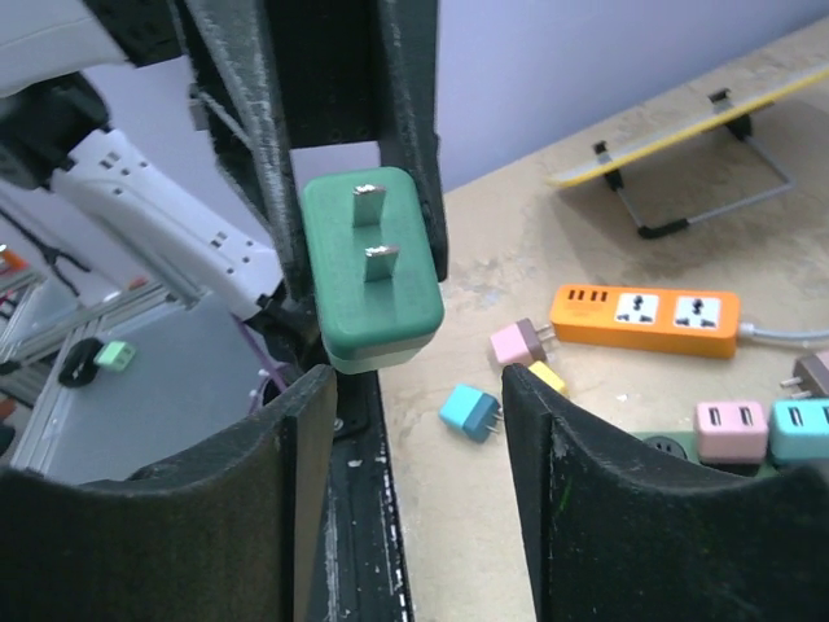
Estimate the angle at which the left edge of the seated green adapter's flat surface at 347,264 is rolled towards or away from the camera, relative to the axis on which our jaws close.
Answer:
7 deg towards the camera
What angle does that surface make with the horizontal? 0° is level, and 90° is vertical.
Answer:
40 deg
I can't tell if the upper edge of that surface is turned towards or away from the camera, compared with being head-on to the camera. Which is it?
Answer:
Away from the camera
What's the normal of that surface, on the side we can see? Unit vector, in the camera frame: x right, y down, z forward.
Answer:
x=0.10, y=-0.25, z=-0.96
